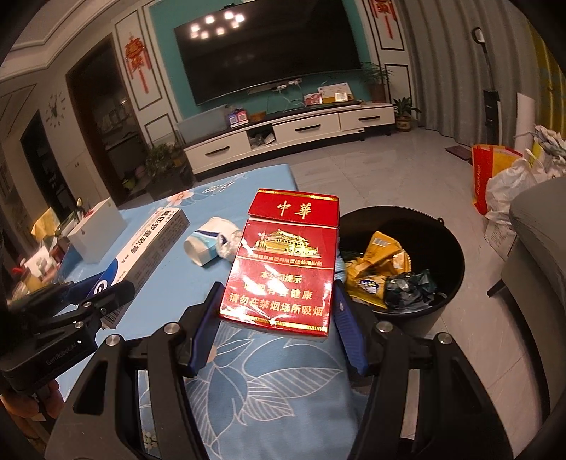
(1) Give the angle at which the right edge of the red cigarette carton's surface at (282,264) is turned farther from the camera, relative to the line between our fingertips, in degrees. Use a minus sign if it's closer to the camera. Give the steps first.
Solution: Normal (right, down, forward): (-0.08, -0.60, -0.80)
Line between the fingertips: (1.00, 0.00, 0.01)
Result: -6
